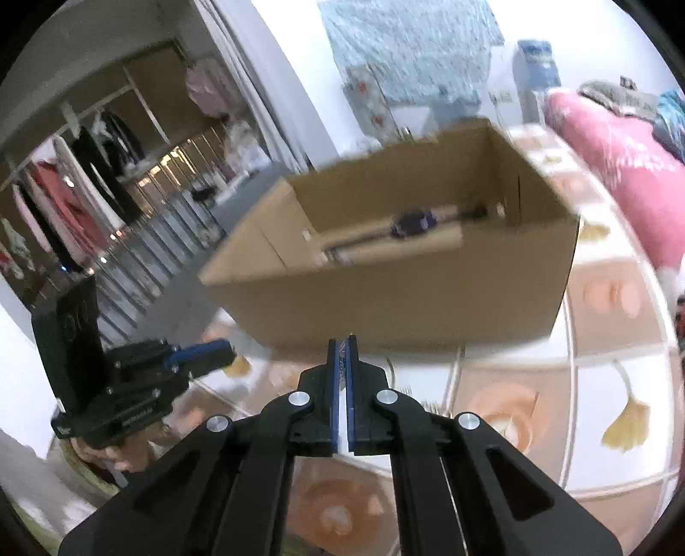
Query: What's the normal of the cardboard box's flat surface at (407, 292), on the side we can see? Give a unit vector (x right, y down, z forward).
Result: [-0.23, 0.73, -0.65]
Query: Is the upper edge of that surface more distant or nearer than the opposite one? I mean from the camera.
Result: nearer
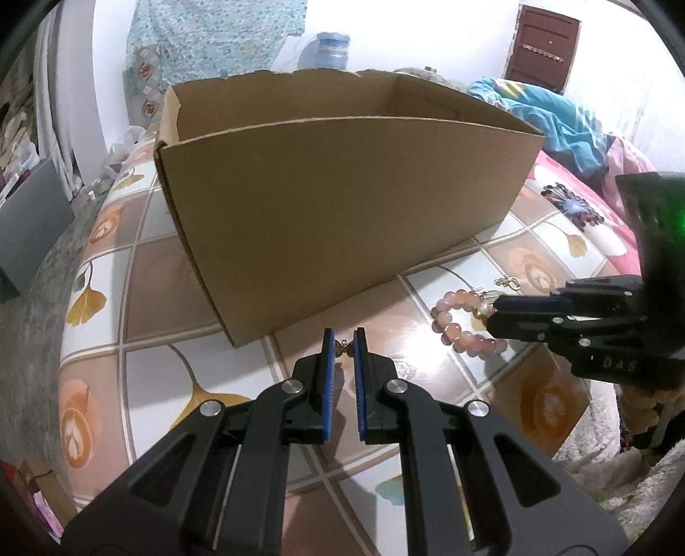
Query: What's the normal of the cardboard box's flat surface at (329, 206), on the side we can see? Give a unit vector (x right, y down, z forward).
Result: [0.52, 0.71, -0.48]
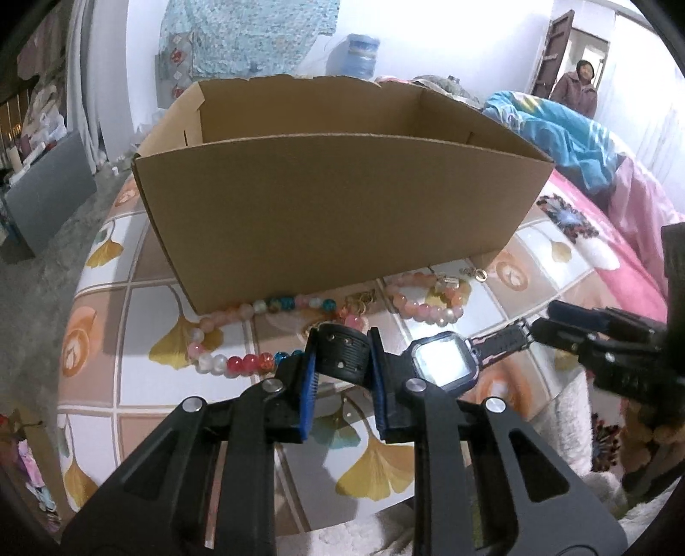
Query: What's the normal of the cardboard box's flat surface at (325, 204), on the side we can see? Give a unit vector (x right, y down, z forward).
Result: [0.33, 0.79, -0.51]
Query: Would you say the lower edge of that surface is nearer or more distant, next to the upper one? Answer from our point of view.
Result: more distant
